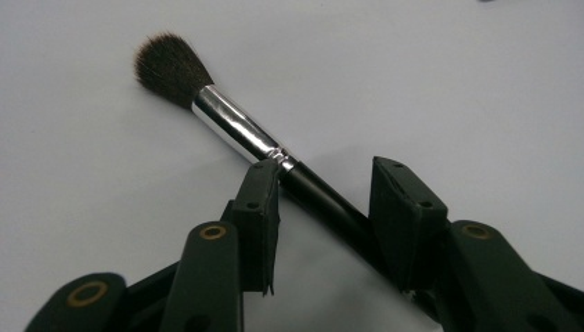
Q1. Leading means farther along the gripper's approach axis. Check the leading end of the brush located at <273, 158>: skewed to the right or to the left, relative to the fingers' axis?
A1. Left

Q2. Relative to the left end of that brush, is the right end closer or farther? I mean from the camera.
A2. Closer

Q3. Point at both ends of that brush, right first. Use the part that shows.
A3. <395, 265> and <144, 43>

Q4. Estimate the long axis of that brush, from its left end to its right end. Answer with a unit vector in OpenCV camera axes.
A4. x=0.74, y=0.65, z=-0.17

